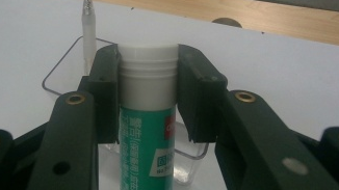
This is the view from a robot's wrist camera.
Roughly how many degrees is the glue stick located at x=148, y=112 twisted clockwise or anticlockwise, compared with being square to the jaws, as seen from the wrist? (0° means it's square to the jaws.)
3 deg anticlockwise
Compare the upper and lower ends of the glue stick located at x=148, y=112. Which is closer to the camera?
The upper end
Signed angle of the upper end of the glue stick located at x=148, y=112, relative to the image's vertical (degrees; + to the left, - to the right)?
2
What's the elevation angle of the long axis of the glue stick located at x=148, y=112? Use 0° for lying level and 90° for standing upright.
46 deg
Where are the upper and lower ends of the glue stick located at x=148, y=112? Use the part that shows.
x=146, y=43 and x=151, y=189
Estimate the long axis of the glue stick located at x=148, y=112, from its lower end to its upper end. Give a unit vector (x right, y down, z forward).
[-0.01, -0.97, -0.25]
